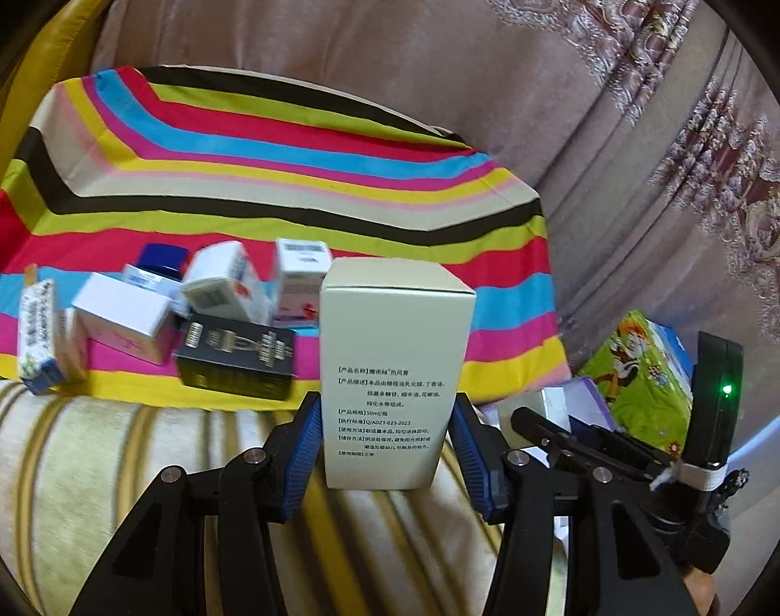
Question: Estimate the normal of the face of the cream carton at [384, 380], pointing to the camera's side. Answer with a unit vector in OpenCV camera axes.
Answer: (0.06, 0.27, -0.96)

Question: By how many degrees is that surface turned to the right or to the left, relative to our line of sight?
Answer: 3° to the right.

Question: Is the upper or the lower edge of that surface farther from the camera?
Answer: The lower edge.

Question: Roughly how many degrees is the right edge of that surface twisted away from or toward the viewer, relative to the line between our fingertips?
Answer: 2° away from the viewer.

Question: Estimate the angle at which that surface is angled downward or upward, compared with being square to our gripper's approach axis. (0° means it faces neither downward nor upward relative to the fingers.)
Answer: 2° downward.

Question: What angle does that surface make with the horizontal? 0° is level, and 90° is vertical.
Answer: 62°.

